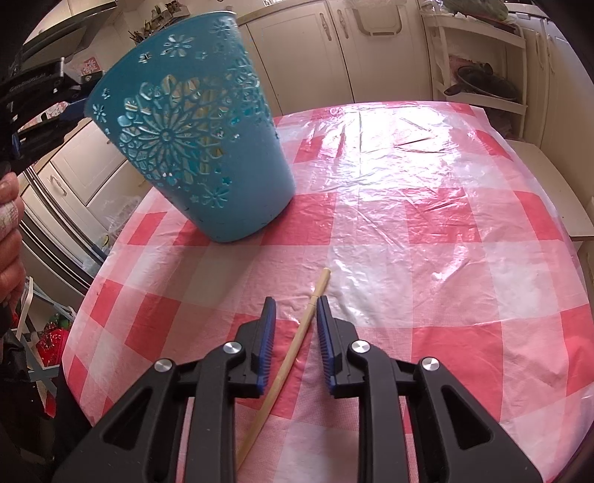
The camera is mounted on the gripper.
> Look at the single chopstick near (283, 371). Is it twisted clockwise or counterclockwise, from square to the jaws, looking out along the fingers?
CW.
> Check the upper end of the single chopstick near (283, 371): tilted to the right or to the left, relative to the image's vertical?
Right.
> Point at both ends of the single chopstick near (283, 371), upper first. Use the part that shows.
(327, 267) and (234, 469)
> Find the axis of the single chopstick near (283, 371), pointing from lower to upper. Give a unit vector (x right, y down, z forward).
(0.39, -0.77, 0.50)
